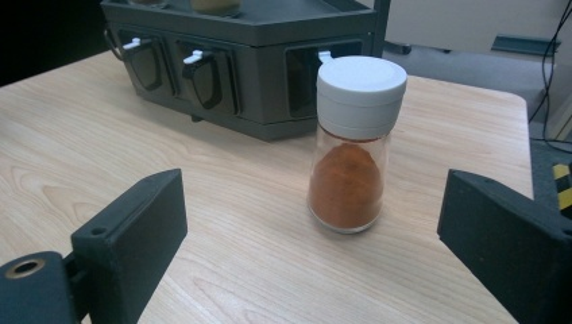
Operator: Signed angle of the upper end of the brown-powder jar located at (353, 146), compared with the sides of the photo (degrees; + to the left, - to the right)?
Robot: -6
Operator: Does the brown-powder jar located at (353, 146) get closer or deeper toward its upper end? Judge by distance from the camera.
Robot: Closer
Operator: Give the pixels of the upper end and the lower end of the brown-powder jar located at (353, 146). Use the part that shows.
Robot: (363, 57) and (344, 233)
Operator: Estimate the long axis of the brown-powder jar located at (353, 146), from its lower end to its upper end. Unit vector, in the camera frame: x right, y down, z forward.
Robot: x=-0.04, y=-0.82, z=-0.57
